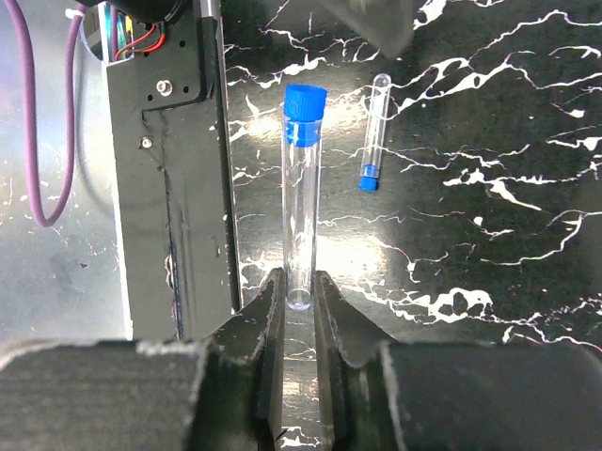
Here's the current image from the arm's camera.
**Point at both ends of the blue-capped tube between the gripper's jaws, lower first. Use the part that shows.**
x=299, y=310 and x=303, y=85

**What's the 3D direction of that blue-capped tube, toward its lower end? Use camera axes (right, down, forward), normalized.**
(-0.02, 0.87, 0.49)

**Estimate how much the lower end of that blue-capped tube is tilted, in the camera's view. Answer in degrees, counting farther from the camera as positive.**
28

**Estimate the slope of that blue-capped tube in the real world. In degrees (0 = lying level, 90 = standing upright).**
24°

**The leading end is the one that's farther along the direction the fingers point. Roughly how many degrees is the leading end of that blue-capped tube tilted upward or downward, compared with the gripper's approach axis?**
up by 70°

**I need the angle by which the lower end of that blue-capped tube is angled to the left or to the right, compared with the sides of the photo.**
left by 1°

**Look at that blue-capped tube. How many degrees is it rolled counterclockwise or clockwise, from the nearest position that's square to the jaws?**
CW by 2°

